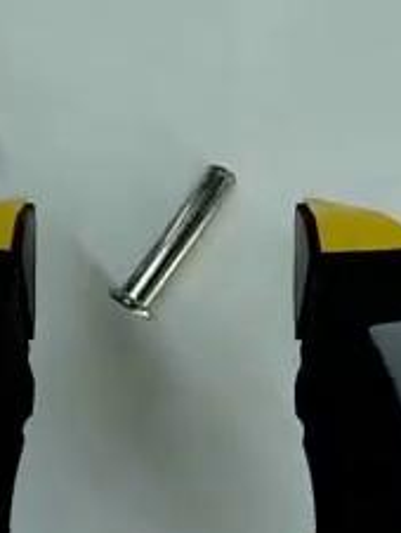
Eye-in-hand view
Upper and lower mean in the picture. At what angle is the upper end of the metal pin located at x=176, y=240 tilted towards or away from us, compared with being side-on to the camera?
Away by 5 degrees.
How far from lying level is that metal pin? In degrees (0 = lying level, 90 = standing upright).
2 degrees.
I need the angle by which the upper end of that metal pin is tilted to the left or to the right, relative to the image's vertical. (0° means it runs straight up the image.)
Right by 36 degrees.
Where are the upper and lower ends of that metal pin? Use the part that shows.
x=225, y=169 and x=125, y=308
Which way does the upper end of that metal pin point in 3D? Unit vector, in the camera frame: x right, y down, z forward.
[0.55, -0.83, 0.06]
